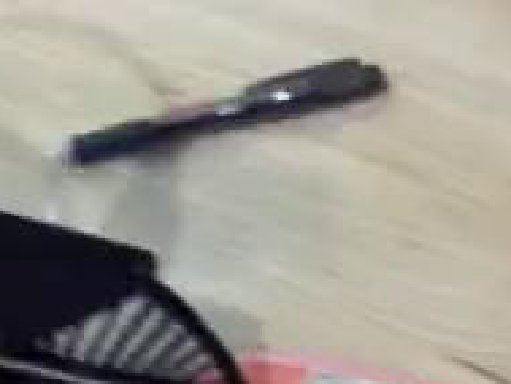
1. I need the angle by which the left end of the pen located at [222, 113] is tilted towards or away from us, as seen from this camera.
7 degrees away
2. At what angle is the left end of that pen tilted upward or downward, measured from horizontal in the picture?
15 degrees down
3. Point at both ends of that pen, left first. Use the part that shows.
[66, 156] and [385, 69]
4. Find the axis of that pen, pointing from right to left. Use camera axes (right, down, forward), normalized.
x=-0.97, y=0.23, z=0.10
